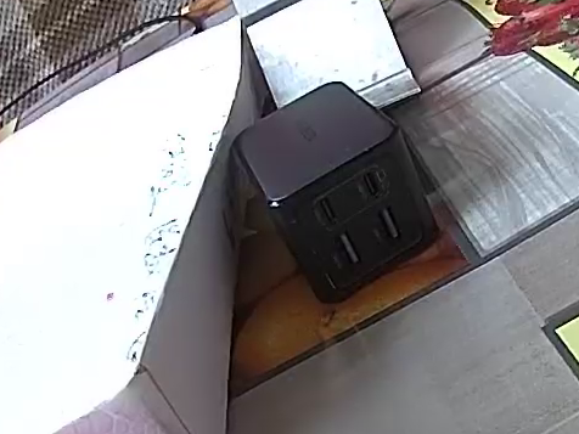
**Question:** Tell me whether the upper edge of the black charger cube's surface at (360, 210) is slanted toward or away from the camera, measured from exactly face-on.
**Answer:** toward

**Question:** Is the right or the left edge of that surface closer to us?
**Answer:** left

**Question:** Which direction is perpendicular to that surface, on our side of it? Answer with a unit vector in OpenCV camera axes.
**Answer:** (0.22, 0.34, -0.91)

